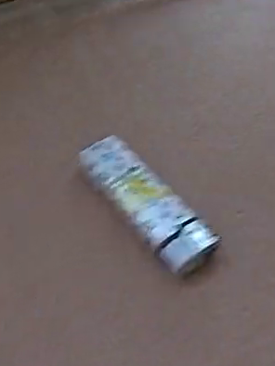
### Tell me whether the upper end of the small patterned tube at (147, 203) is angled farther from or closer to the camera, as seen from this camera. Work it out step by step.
Ends: upper (91, 142); lower (203, 265)
Axis, lower to upper (right, down, forward): x=-0.56, y=-0.61, z=0.57
Result: Farther from the camera

